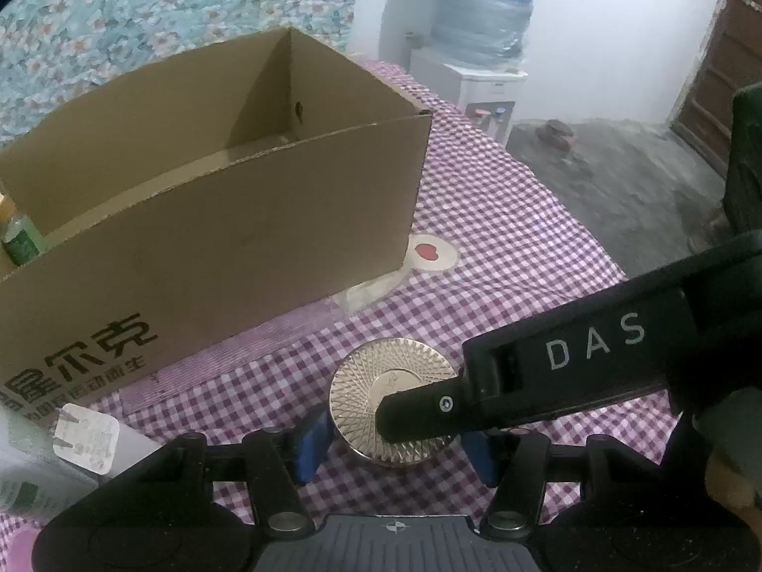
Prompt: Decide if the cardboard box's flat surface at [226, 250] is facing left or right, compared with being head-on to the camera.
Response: right

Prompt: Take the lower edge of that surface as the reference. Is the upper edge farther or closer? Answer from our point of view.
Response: closer

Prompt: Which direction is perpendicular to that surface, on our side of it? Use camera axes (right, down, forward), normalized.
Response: (0.47, 0.73, -0.50)

